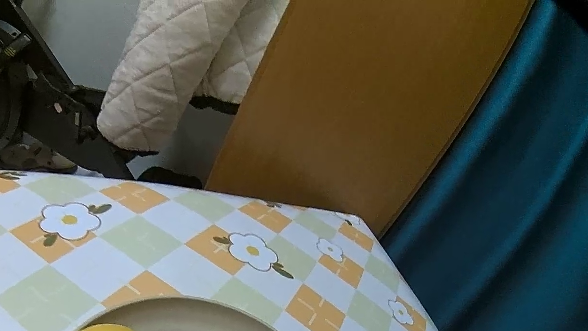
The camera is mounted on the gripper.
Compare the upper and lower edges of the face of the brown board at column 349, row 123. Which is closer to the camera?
Upper.
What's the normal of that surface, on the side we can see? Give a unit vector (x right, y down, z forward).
x=-0.02, y=0.35, z=-0.94
